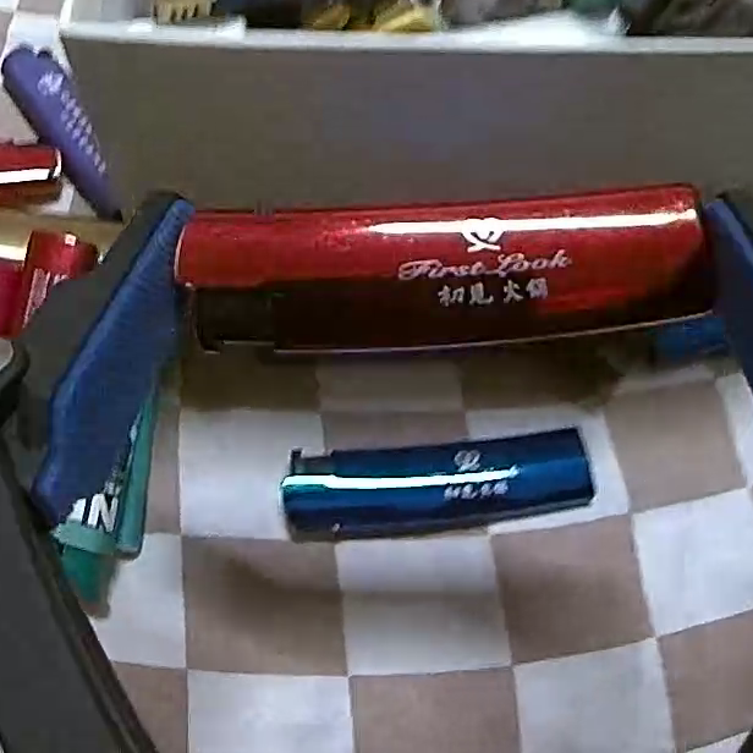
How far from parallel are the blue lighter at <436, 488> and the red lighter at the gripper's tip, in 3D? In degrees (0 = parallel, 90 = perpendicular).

11 degrees

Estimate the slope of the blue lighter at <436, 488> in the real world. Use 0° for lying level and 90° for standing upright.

1 degree

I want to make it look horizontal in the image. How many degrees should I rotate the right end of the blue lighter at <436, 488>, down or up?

Turn it 7 degrees down

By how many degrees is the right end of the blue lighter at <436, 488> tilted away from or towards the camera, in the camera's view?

10 degrees away

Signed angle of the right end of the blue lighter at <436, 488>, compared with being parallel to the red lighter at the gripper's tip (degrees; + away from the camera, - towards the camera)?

10

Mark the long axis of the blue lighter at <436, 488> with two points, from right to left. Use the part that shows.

<589, 463> and <281, 499>

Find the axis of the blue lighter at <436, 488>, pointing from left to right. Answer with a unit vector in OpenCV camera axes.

(0.99, -0.08, 0.10)

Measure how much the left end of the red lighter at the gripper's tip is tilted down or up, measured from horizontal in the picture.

4 degrees down

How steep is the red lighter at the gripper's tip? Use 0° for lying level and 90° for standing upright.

9 degrees

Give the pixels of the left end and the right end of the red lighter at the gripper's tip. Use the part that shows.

<175, 286> and <708, 249>

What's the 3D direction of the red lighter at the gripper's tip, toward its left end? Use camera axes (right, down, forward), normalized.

(-1.00, 0.05, 0.08)

